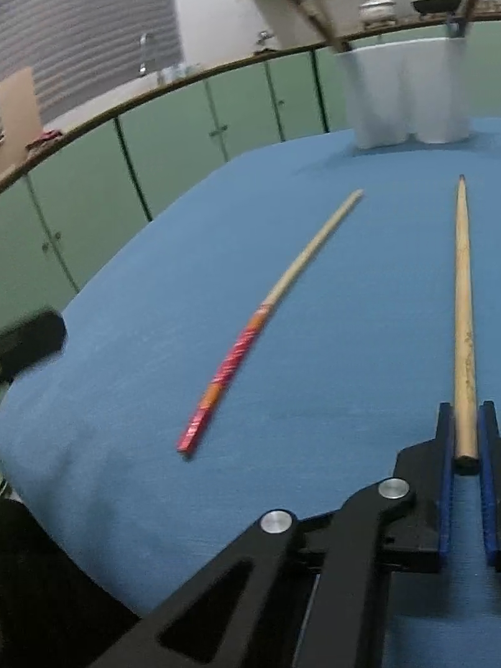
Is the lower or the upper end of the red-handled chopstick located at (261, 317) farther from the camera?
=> upper
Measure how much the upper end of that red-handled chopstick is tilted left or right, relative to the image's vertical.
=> 34° right
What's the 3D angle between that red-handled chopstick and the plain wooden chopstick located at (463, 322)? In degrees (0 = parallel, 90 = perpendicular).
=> 8°
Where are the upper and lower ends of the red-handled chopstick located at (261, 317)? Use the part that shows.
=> (361, 190) and (180, 455)
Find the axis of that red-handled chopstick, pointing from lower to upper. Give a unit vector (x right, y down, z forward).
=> [0.49, -0.69, 0.53]
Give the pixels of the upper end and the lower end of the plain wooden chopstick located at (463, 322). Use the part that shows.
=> (461, 176) and (466, 468)
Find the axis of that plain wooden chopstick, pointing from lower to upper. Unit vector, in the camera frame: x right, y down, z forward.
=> [0.39, -0.68, 0.62]
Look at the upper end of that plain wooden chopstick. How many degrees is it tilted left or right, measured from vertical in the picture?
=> 1° left
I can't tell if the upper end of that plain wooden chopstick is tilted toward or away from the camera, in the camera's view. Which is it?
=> away
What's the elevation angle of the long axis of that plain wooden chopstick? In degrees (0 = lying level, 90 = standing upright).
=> 1°
